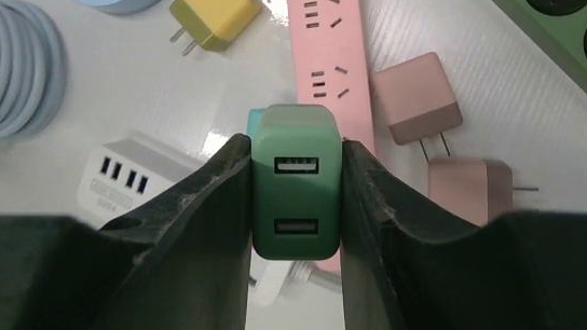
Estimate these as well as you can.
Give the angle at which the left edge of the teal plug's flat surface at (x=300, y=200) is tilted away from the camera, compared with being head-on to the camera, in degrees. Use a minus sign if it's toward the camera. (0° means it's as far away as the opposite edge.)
-2
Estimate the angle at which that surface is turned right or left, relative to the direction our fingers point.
right by 4°
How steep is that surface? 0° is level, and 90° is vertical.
17°
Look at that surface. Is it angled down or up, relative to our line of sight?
down
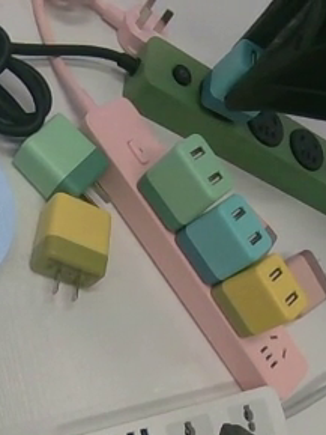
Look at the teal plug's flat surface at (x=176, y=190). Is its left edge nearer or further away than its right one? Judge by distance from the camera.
further away
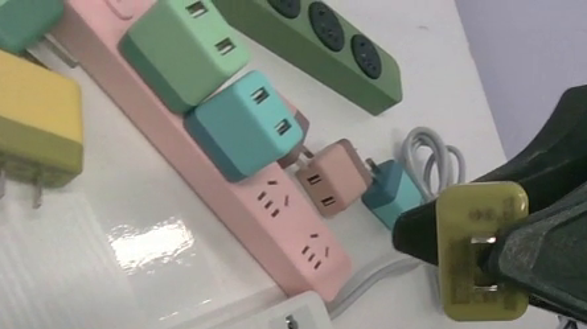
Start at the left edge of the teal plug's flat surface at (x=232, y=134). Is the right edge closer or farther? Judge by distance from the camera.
closer
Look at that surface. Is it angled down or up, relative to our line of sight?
down
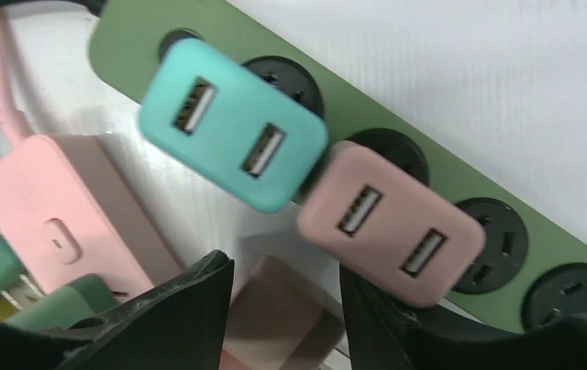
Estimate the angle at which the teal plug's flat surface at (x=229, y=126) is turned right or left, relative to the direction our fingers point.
left by 3°
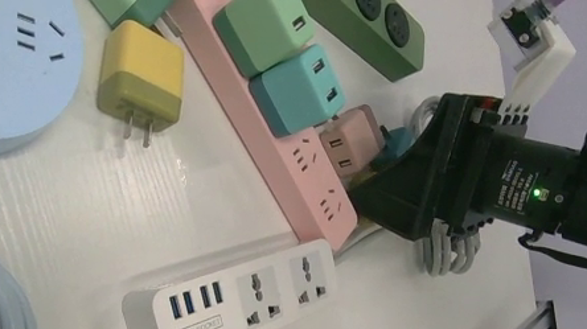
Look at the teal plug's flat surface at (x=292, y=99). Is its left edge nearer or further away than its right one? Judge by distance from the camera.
further away
